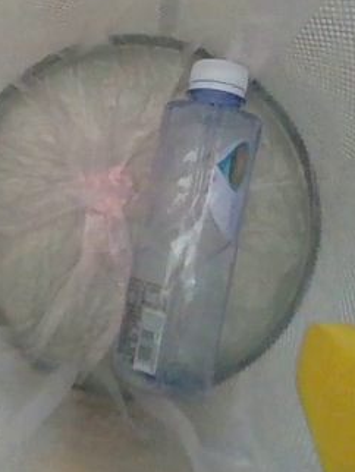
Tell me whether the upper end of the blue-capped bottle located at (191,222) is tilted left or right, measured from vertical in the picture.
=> Right.
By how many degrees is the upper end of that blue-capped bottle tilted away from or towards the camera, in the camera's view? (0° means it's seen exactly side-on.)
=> Away from the camera by 7 degrees.
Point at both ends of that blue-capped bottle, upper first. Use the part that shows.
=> (219,59) and (161,392)
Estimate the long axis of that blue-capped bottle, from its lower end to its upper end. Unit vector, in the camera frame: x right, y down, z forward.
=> [0.19, -0.98, 0.09]
